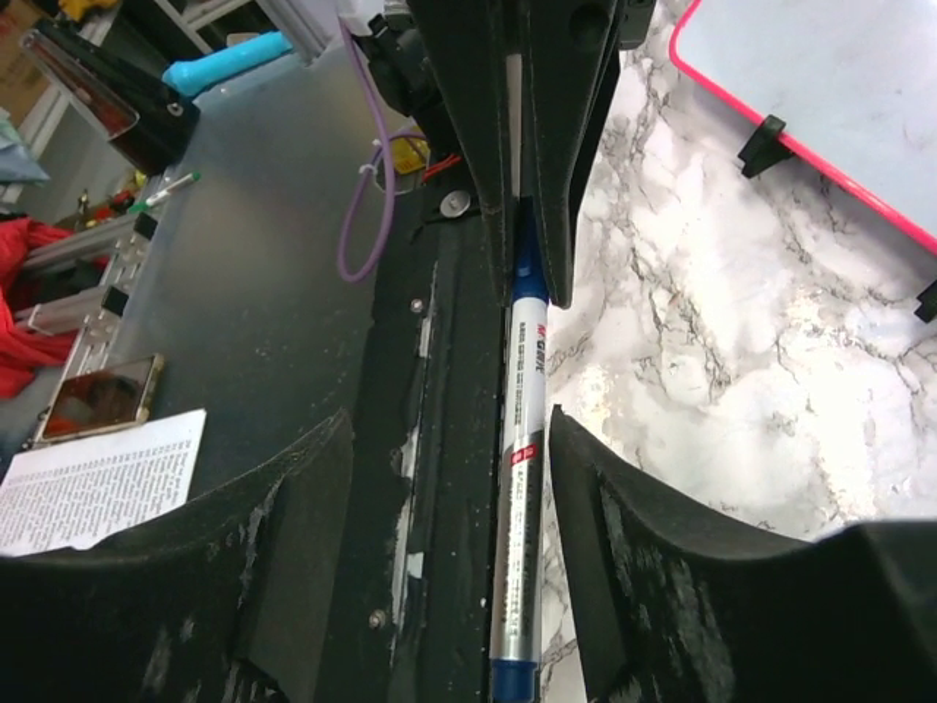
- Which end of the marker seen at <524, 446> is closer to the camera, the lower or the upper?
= Lower.
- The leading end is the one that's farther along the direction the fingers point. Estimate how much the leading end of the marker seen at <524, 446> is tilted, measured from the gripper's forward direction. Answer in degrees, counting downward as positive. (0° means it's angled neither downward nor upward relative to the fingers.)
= -11
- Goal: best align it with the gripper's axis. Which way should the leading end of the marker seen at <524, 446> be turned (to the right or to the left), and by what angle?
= Turn it left by 5 degrees.
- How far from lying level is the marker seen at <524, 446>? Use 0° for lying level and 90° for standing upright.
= 2 degrees.
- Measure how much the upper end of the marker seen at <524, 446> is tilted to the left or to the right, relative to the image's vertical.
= Right by 2 degrees.
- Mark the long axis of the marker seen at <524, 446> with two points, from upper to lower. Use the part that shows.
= <532, 217> and <513, 702>
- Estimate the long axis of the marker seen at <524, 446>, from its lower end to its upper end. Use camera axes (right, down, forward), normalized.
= [0.08, -0.87, 0.48]
